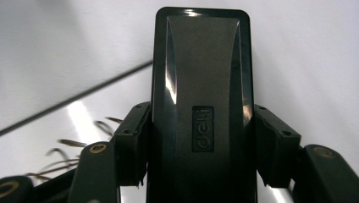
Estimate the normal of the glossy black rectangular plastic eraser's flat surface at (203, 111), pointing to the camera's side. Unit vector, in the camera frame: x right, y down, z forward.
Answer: x=-0.02, y=-0.15, z=-0.99
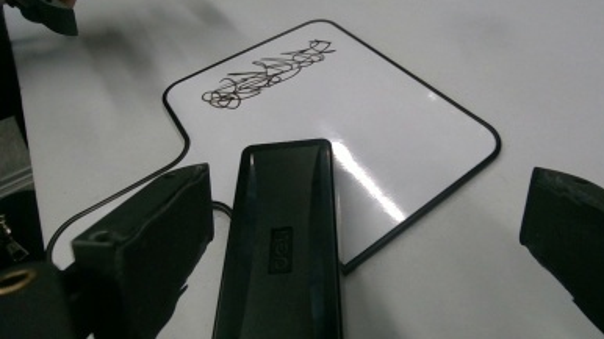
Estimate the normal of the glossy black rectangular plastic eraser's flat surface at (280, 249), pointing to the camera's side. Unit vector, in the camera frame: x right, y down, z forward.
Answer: x=-0.17, y=-0.59, z=-0.79
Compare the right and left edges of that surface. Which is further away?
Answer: left
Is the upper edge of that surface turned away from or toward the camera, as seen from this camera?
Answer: away
